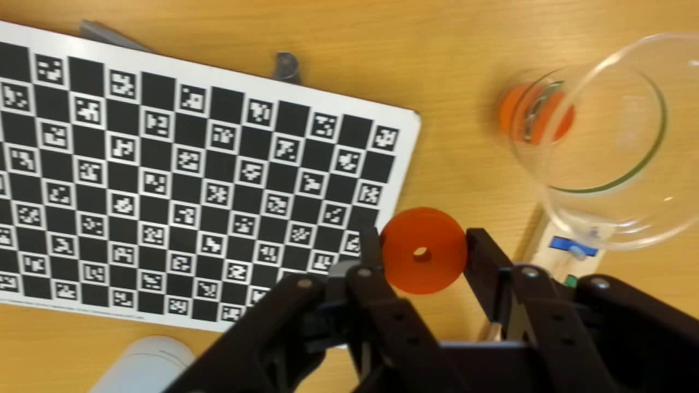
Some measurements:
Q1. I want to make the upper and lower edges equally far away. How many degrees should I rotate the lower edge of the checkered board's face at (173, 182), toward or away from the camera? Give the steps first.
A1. Normal (right, down, forward): [0.04, 0.42, -0.91]
Result: Turn it toward the camera by 24°.

